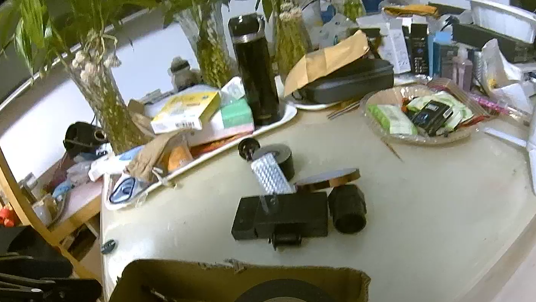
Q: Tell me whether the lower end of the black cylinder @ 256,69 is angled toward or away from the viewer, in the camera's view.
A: Away
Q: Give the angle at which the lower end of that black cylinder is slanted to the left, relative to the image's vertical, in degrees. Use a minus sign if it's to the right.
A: -13
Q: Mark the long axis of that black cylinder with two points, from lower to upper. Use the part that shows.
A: 268,124 and 243,15
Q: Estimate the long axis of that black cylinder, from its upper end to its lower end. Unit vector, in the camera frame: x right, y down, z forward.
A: x=0.20, y=0.84, z=0.50
